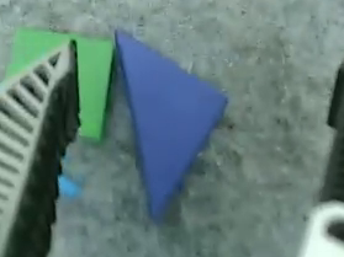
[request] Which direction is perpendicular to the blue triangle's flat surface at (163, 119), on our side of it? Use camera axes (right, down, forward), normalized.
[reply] (0.17, -0.25, -0.95)
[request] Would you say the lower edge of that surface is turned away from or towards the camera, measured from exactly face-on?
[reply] Towards
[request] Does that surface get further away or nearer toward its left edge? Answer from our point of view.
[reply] Nearer
